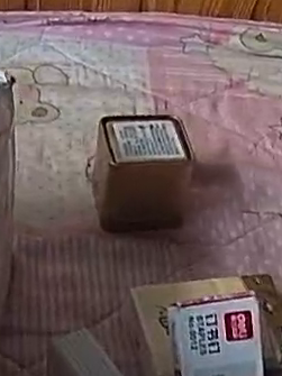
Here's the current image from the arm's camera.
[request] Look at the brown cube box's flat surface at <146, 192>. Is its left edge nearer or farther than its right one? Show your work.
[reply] Normal (right, down, forward): x=0.18, y=0.58, z=-0.80
Result: nearer
